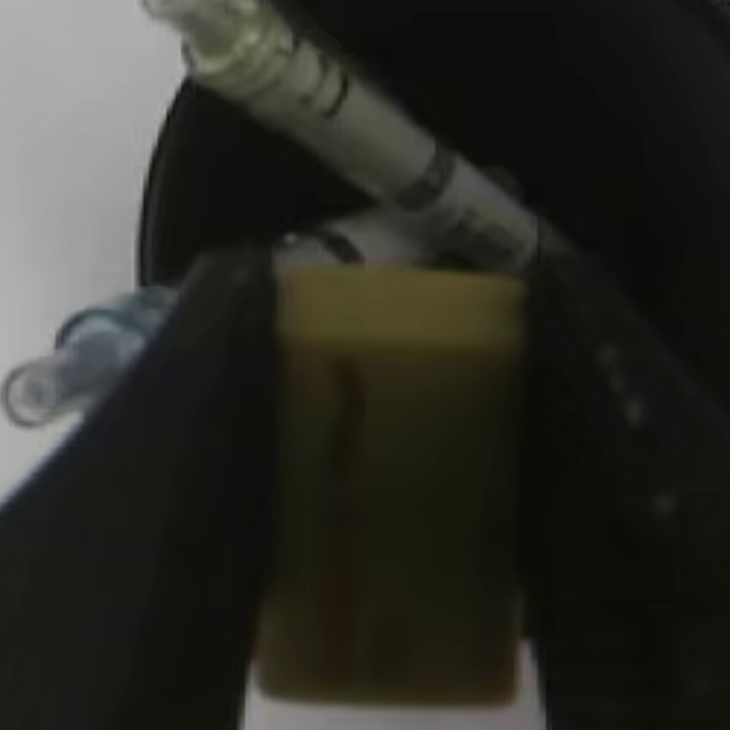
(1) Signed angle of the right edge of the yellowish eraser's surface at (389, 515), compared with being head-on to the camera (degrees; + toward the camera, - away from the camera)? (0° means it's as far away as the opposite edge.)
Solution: -2
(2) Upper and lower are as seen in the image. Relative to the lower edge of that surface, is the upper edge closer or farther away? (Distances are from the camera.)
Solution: Closer.
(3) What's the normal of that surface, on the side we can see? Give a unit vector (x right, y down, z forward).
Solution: (0.01, 0.30, -0.95)
